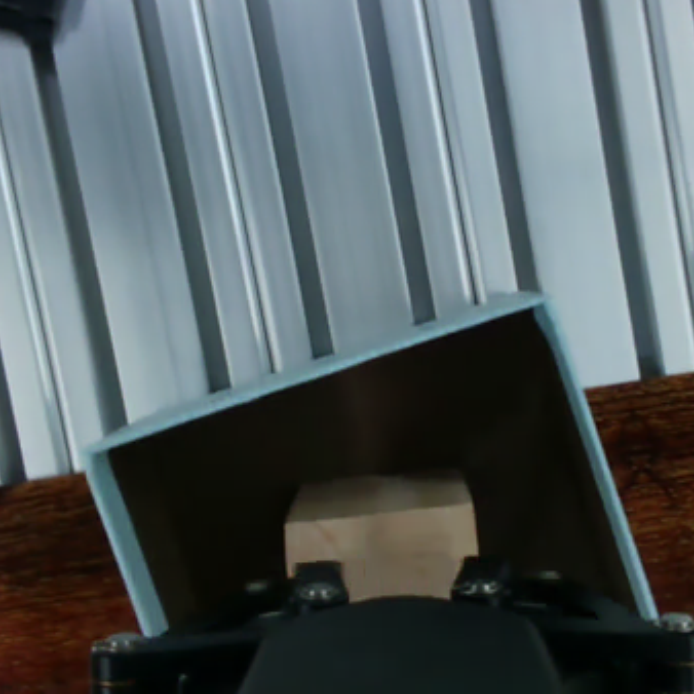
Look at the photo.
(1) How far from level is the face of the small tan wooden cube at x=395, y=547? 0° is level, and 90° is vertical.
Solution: 1°
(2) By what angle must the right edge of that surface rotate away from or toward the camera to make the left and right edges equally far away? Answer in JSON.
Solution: {"turn": "away", "degrees": 1}
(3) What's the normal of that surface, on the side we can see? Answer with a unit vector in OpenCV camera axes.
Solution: [-0.06, 0.04, -1.00]
